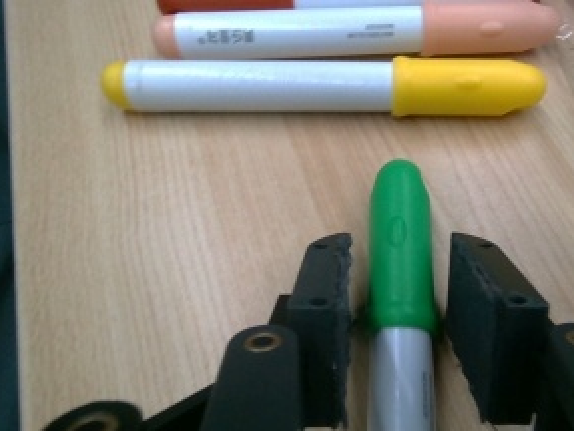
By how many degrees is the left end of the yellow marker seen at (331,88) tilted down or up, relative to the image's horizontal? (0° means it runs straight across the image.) 0 deg.
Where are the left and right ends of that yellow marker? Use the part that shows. (102,88) and (545,89)
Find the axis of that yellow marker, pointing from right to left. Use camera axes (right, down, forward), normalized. [-0.99, 0.01, 0.16]
